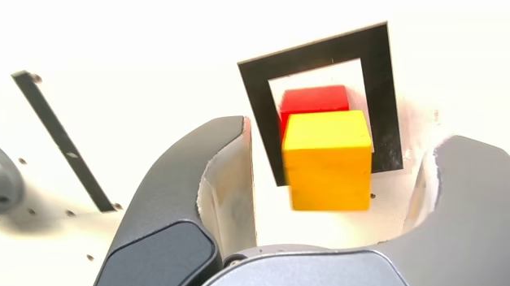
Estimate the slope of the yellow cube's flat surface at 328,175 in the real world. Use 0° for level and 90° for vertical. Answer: 1°.
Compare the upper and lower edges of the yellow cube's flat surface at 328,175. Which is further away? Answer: The lower edge.
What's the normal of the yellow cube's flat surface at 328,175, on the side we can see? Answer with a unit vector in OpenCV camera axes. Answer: x=-0.18, y=0.46, z=-0.87
